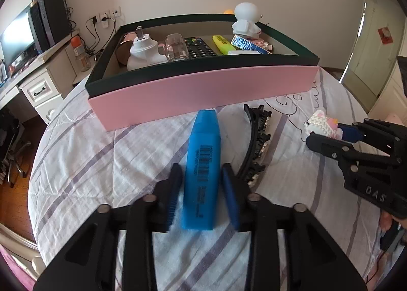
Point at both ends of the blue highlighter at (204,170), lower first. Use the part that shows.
(197,230) and (209,109)
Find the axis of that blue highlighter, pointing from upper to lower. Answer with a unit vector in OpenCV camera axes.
[-0.09, 0.90, -0.43]
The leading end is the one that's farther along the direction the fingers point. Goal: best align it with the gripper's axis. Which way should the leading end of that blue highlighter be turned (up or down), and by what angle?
turn it down by 43°
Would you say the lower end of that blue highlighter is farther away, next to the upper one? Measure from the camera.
no
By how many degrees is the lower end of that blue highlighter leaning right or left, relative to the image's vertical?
left by 5°
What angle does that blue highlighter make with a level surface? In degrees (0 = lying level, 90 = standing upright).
7°
